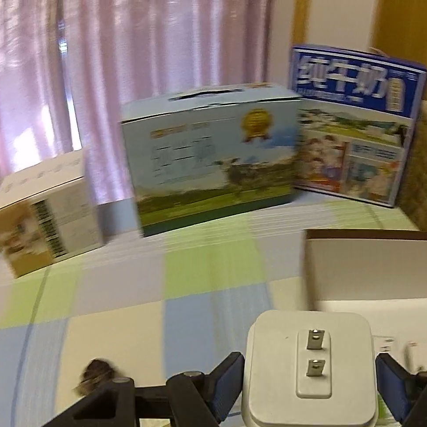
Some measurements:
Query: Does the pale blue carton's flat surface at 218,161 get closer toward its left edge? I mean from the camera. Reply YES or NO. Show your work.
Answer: Normal (right, down, forward): (0.25, 0.53, -0.81)
Result: YES
